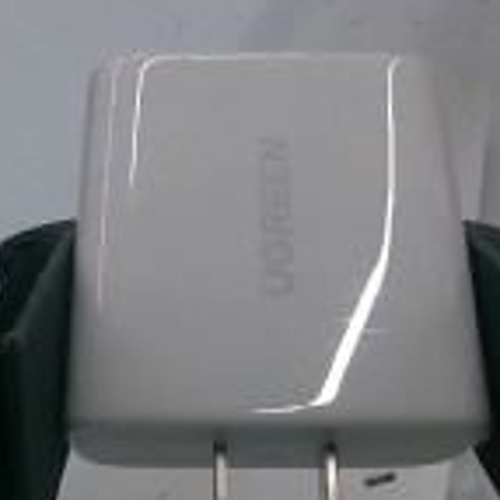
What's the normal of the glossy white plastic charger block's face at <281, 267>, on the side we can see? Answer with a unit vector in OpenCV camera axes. [0.04, -0.44, -0.90]
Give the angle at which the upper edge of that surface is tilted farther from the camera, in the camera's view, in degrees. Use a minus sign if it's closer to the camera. 25
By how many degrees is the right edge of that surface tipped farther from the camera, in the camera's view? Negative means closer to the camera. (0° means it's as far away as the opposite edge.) 5
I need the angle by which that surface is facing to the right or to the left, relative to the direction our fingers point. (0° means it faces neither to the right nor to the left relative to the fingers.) to the left by 2 deg
